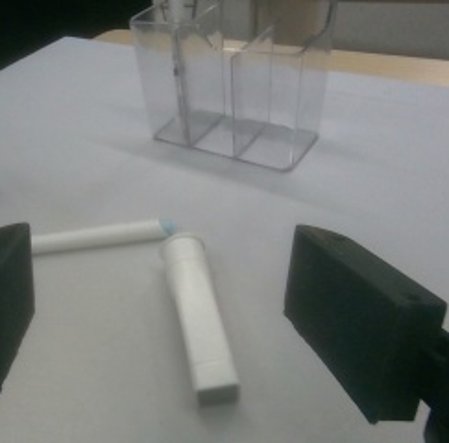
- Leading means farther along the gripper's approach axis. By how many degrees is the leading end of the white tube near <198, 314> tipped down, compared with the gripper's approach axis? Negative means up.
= -25
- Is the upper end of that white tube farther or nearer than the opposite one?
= Farther.
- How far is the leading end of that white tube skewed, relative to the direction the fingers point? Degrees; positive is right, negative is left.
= -4
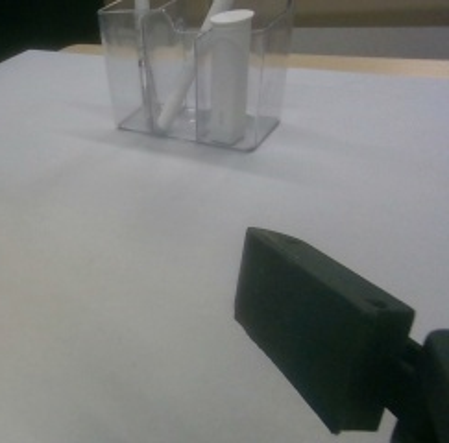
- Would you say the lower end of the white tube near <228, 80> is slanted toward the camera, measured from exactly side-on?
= Nope.
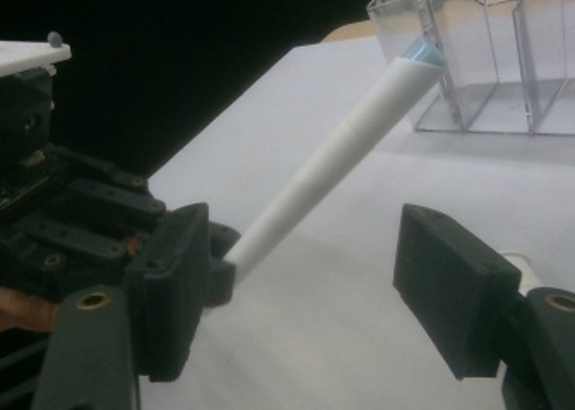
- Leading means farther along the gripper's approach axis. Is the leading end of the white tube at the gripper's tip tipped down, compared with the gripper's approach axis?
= Yep.
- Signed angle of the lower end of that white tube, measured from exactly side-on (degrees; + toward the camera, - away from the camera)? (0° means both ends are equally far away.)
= -31
